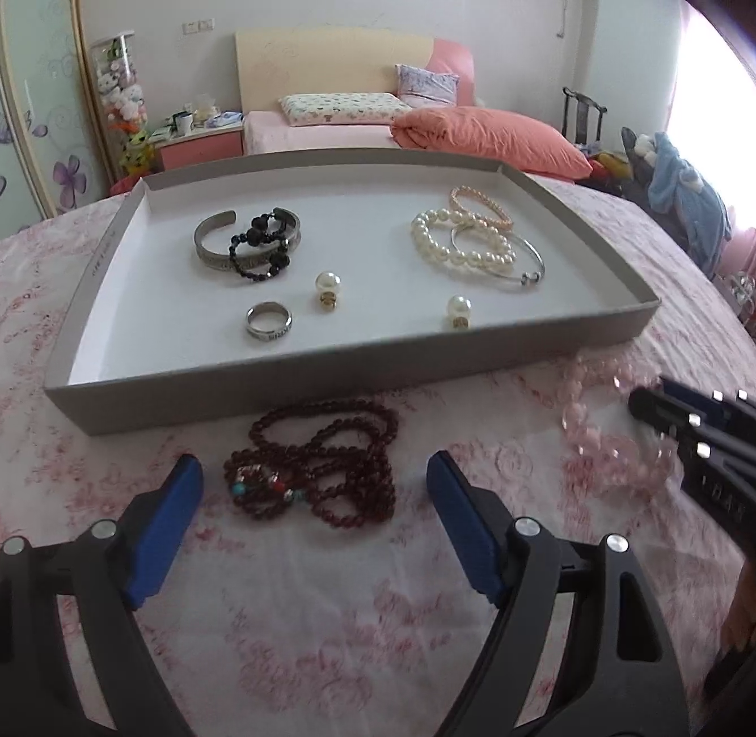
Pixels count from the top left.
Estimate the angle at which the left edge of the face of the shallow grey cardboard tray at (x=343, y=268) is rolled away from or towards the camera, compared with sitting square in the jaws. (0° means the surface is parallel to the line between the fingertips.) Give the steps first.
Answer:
Normal (right, down, forward): (0.13, -0.59, -0.80)
Line between the fingertips: (0.98, 0.01, 0.19)
Result: 1° away
